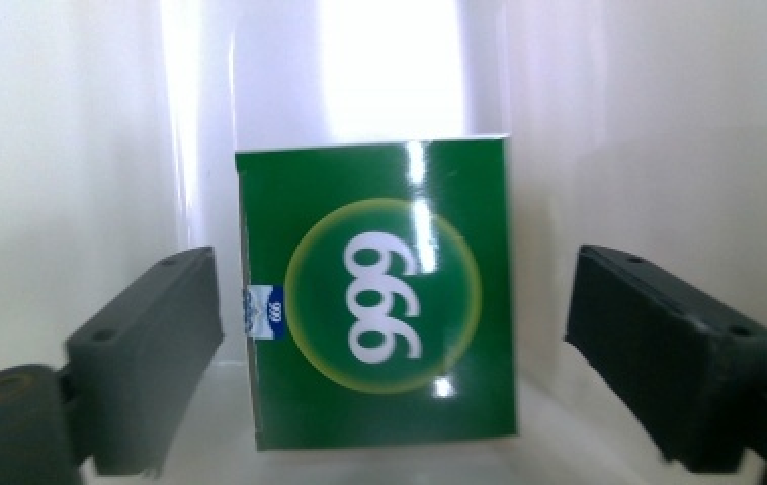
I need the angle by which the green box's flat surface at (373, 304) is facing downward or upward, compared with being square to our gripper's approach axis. 16 degrees up
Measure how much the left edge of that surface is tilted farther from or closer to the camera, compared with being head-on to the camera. 1 degree closer
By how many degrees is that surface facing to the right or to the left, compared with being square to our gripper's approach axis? 2 degrees left
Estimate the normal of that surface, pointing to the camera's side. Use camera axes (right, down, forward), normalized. x=0.04, y=0.04, z=-1.00
